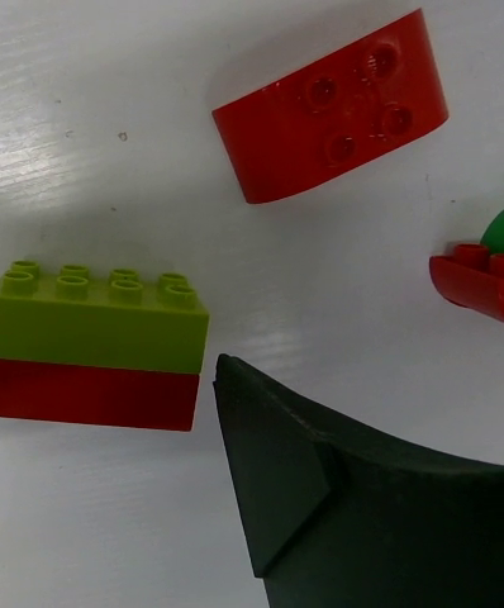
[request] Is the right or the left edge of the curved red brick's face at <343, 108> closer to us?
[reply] left
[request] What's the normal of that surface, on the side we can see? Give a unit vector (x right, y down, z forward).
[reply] [0.28, 0.31, -0.91]
